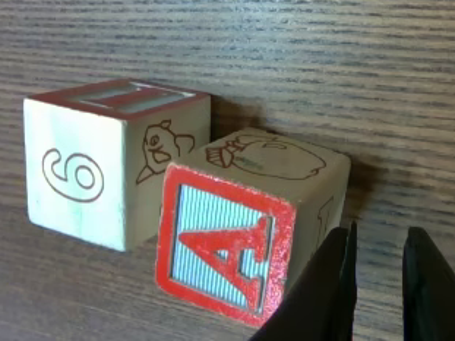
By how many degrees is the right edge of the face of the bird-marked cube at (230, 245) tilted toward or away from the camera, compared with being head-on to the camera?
toward the camera by 35 degrees
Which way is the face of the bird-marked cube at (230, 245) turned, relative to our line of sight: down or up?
down
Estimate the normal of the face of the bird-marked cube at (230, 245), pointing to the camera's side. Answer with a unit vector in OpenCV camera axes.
(-0.55, 0.27, -0.79)
